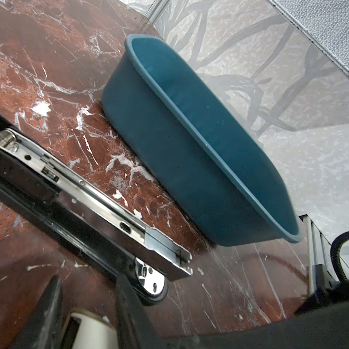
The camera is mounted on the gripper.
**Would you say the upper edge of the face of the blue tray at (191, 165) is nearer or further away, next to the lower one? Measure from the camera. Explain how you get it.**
Normal (right, down, forward): [-0.35, 0.53, -0.77]
Result: nearer

